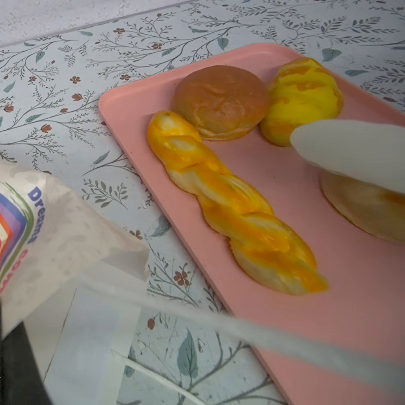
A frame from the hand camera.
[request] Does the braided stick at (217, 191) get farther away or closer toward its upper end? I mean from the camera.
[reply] farther away
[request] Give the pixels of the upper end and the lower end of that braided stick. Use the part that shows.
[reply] (152, 116) and (309, 295)
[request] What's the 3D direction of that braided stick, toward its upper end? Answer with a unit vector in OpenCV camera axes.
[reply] [-0.54, -0.80, 0.26]
